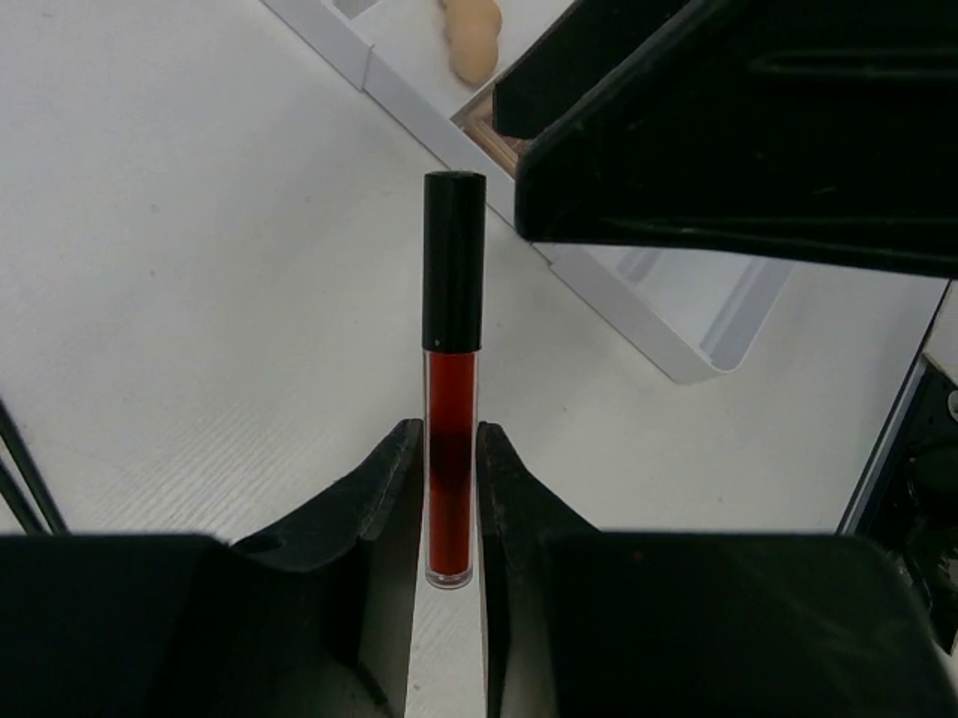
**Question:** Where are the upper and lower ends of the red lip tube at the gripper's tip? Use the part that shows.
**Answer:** (454, 172) and (450, 588)

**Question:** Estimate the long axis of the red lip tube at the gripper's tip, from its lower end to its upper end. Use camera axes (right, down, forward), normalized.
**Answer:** x=0.03, y=-0.95, z=-0.32

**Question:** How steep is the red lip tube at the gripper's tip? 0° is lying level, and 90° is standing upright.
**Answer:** 32 deg

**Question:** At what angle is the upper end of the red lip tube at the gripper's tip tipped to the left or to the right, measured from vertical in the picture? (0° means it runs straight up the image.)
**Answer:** 1 deg right

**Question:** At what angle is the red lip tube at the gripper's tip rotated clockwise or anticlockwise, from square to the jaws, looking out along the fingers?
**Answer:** 1 deg clockwise

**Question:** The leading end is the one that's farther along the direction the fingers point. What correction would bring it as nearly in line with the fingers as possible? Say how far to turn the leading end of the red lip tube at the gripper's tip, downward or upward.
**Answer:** turn it 59 deg down

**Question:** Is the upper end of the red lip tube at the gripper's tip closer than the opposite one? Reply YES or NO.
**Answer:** YES

